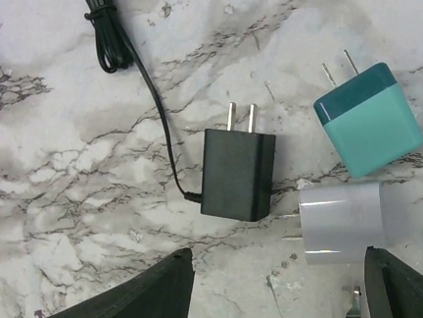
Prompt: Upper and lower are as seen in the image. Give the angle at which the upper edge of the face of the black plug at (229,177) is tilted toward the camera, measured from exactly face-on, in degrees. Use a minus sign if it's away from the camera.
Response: 5

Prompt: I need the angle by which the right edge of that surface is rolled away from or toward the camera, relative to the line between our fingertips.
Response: 14 deg toward

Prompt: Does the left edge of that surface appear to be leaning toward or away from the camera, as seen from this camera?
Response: away

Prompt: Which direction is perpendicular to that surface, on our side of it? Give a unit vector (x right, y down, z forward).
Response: (-0.44, 0.03, -0.90)

